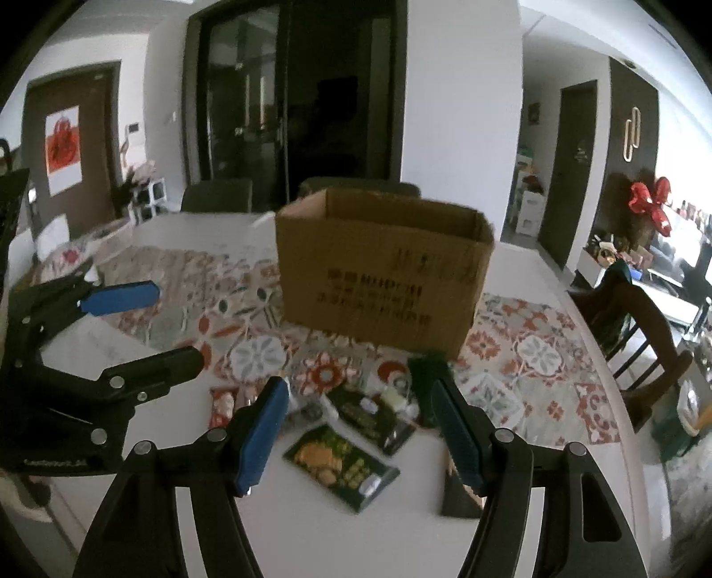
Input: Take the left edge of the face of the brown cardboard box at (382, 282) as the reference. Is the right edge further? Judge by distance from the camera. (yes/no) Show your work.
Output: Normal (right, down, forward): (-0.33, 0.51, -0.79)
Result: no
